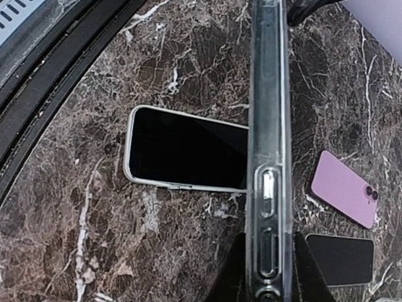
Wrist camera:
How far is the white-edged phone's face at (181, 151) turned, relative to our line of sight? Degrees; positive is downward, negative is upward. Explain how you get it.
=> Normal (right, down, forward): [0.43, -0.17, -0.89]
Result: -10
